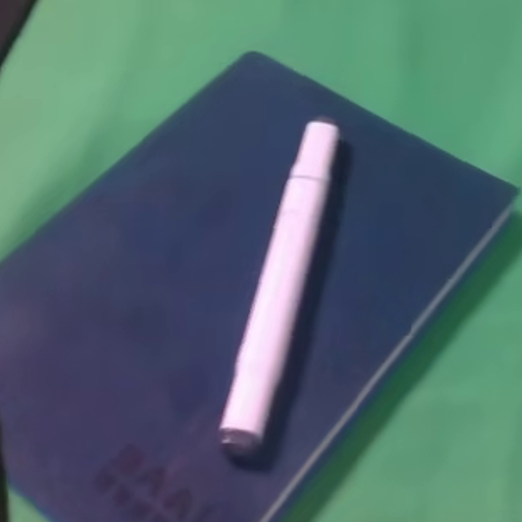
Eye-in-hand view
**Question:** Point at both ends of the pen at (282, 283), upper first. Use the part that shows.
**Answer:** (325, 119) and (236, 457)

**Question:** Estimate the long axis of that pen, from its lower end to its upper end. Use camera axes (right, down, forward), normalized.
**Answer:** [0.23, -0.83, 0.51]

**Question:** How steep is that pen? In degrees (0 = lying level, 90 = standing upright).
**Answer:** 2°

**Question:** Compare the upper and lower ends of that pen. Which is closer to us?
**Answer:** the lower end

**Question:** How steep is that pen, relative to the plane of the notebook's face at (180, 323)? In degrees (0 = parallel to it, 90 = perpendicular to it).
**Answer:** 2°

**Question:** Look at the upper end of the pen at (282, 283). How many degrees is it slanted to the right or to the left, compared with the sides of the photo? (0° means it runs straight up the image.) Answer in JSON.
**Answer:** {"direction": "right", "degrees": 15}

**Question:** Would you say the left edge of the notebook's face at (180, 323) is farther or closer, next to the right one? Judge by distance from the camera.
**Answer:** farther

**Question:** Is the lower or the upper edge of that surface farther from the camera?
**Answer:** the upper edge

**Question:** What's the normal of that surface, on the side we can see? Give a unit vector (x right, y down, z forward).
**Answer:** [-0.09, -0.56, -0.82]

